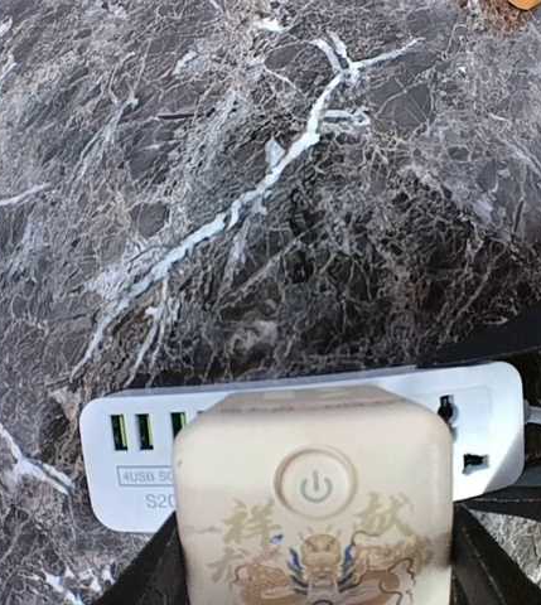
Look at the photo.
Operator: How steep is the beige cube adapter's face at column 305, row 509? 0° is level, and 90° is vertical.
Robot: 2°
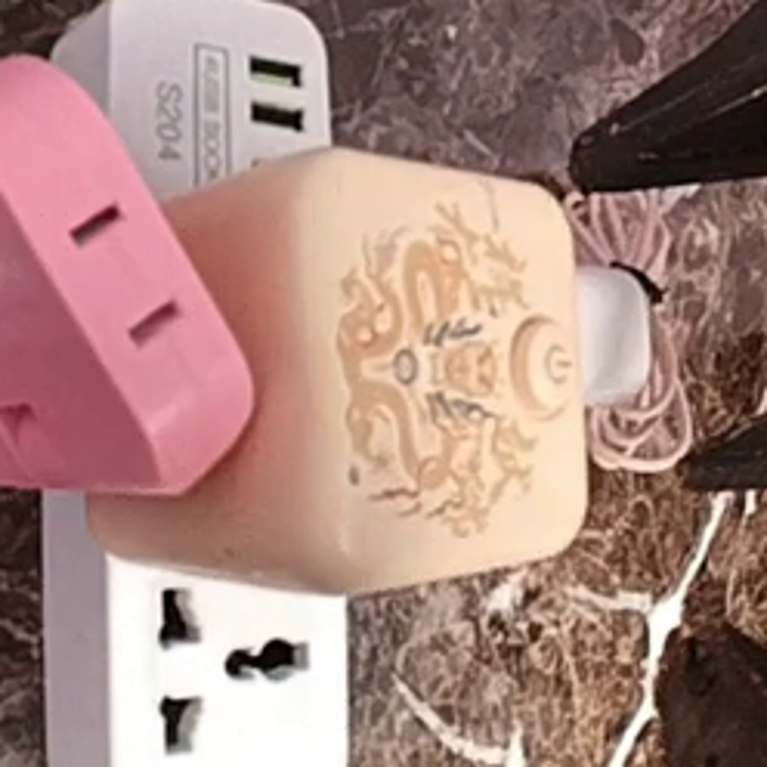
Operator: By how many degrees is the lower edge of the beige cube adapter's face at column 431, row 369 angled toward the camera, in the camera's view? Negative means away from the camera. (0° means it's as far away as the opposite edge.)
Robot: 6
